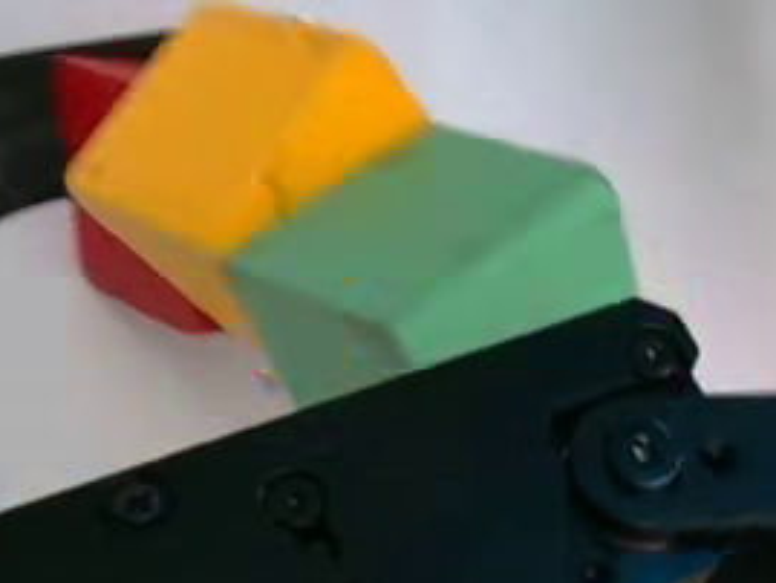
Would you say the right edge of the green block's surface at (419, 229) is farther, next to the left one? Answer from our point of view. no
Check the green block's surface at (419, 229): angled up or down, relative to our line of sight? up
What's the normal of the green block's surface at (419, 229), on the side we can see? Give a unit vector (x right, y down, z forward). x=-0.38, y=-0.79, z=-0.48
